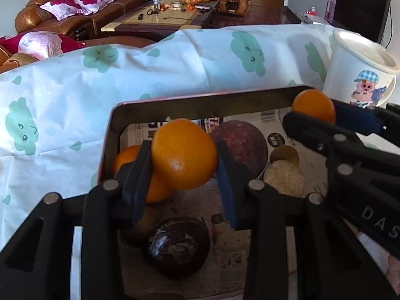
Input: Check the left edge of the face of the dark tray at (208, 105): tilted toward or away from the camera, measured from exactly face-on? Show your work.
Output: Normal (right, down, forward): x=0.20, y=0.85, z=-0.49
Result: toward
